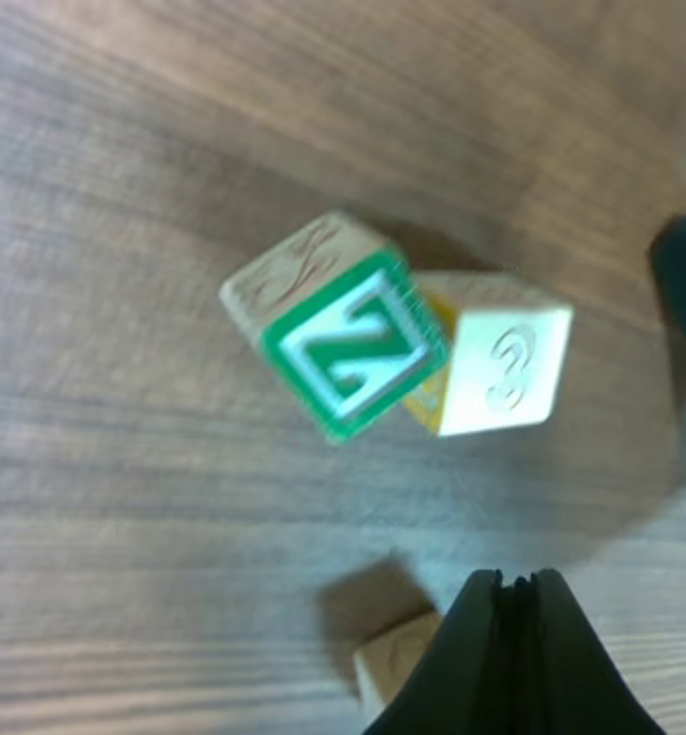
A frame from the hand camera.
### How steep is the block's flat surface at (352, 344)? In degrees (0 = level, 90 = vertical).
1°.

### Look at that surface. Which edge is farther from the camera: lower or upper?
Lower.

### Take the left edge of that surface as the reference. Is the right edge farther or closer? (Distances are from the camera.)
Farther.

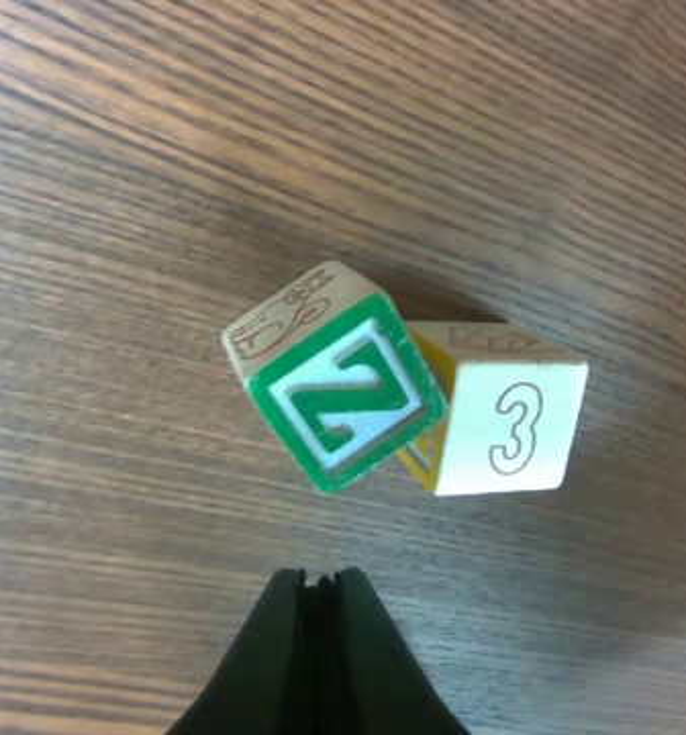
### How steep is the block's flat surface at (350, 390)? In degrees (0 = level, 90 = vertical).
1°.

